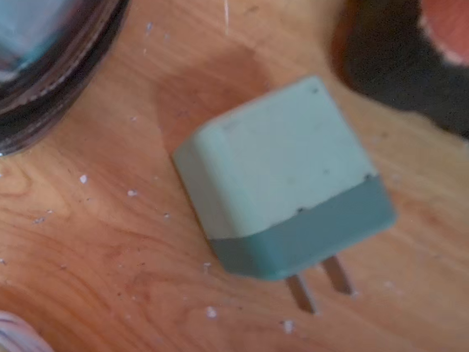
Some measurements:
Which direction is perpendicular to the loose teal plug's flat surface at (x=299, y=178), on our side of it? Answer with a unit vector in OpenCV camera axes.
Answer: (0.43, -0.28, -0.86)
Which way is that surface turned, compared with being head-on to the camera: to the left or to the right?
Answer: right
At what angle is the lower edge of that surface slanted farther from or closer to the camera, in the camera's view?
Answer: 19° closer
